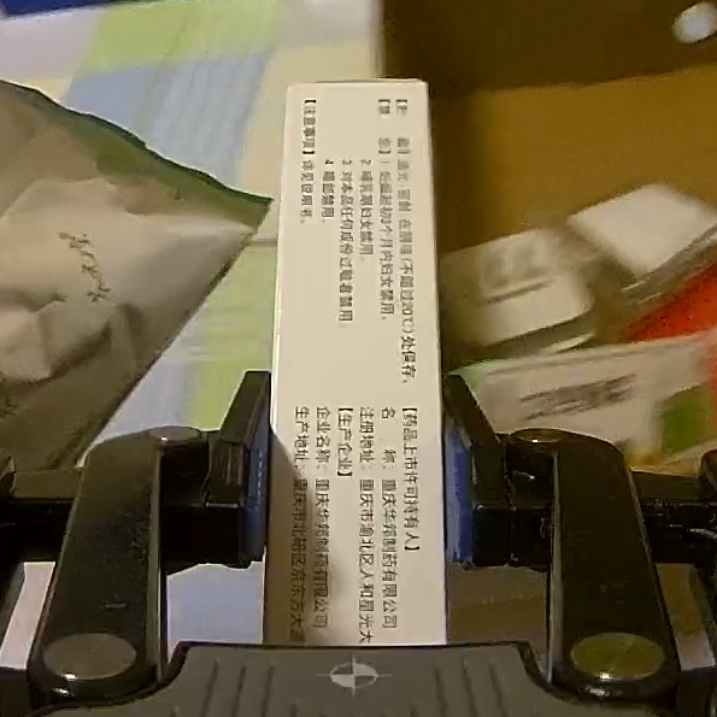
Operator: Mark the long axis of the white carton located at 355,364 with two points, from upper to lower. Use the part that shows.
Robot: 358,80 and 351,645
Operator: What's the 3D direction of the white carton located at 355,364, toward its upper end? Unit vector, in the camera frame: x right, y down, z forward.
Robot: x=0.01, y=-0.93, z=0.37
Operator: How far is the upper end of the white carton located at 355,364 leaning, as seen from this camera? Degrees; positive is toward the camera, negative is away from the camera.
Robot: -24
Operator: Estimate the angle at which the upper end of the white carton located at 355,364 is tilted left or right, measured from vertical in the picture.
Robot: 1° right
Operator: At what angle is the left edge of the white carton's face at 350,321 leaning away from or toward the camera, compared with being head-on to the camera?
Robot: 3° away
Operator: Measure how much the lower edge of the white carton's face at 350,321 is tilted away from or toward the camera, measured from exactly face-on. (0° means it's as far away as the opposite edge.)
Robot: 25° toward
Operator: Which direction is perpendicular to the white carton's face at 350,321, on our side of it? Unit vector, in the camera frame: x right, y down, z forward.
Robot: x=-0.04, y=-0.38, z=-0.92
